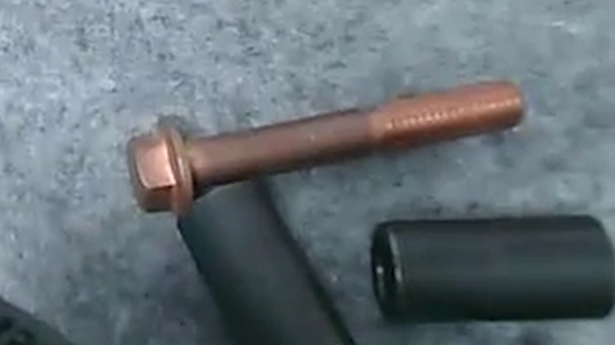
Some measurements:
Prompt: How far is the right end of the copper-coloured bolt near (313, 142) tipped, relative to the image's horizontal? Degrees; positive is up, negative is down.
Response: 11

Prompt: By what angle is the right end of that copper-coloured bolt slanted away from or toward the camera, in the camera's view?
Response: Away by 21°.

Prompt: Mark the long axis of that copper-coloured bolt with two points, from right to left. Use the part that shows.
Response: (523, 102) and (131, 177)

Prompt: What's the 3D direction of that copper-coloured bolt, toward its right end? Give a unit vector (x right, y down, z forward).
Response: x=0.92, y=-0.20, z=0.33

